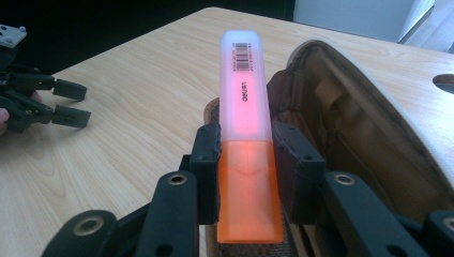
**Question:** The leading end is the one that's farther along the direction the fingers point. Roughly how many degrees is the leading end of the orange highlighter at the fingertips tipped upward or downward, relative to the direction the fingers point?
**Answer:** Up by 43 degrees

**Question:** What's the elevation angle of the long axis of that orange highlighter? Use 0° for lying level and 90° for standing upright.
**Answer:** 17 degrees

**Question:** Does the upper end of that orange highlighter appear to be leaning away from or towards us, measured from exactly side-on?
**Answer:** Away

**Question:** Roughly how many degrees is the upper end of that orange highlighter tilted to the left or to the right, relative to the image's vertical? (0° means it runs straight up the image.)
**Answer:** Left by 2 degrees

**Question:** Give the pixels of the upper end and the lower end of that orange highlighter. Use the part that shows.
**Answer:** (241, 29) and (250, 243)

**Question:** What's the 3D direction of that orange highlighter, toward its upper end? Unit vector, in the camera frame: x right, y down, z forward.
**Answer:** [0.00, -0.88, 0.48]

